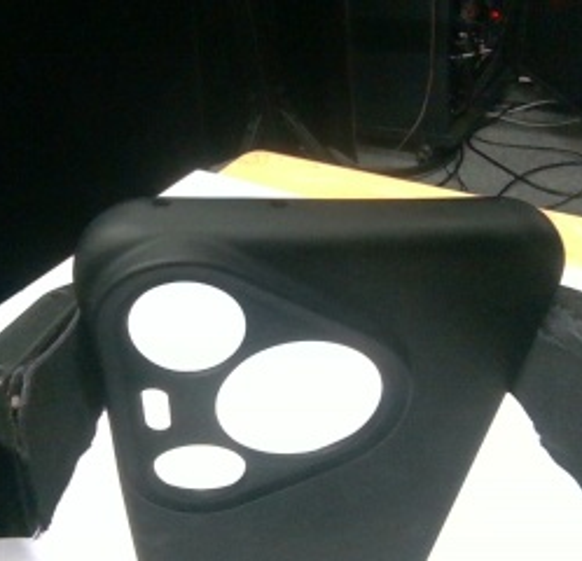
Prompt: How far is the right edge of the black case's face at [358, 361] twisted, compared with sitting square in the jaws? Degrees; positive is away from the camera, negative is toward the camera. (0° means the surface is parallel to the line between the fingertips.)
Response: 3

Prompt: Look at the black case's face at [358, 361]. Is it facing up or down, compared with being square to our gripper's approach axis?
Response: down

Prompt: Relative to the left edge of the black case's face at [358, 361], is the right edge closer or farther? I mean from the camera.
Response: farther

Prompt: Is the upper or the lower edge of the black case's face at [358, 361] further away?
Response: the lower edge

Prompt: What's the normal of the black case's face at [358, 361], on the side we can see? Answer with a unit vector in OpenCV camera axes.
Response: (0.12, 0.44, -0.89)

